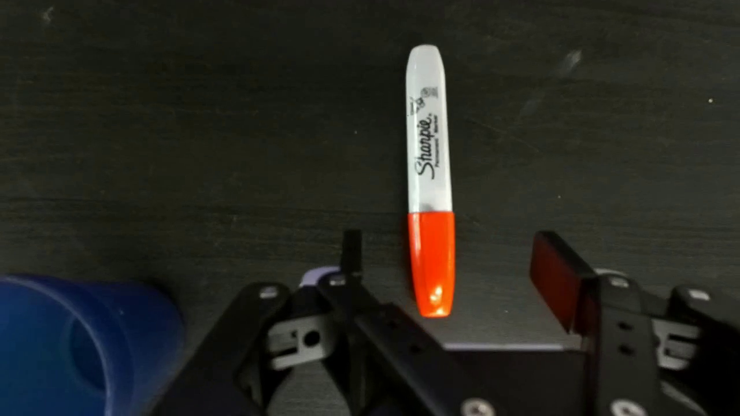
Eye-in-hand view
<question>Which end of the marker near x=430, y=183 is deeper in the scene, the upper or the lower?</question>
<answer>Upper</answer>
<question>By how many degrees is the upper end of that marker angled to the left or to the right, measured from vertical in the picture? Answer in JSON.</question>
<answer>{"direction": "left", "degrees": 2}</answer>
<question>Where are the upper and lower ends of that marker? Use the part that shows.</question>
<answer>x=425, y=44 and x=435, y=316</answer>
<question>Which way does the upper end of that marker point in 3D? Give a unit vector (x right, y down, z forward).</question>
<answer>(-0.02, -0.99, 0.13)</answer>
